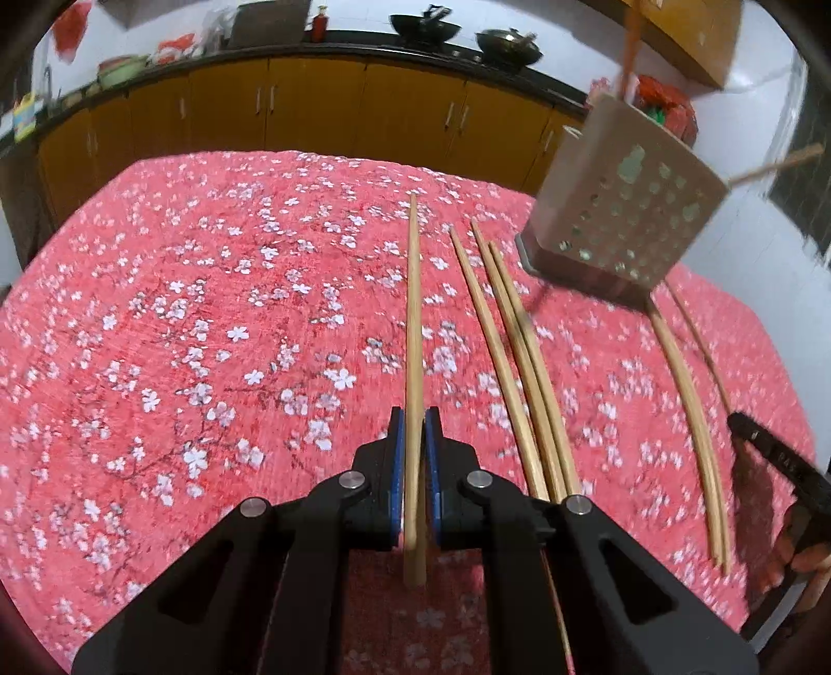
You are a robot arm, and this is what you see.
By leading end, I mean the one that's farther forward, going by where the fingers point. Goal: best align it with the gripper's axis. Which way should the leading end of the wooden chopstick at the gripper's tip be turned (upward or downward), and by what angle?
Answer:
turn it 33 deg down
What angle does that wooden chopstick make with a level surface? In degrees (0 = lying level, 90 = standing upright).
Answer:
2 deg
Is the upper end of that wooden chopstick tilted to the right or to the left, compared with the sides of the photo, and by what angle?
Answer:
0 deg
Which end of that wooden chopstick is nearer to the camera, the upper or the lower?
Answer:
lower
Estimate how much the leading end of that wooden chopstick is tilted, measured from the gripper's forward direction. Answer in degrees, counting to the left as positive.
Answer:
0
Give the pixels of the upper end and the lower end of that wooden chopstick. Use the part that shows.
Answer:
<413, 193> and <414, 587>
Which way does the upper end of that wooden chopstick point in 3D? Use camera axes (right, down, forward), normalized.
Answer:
[0.00, -0.75, 0.66]
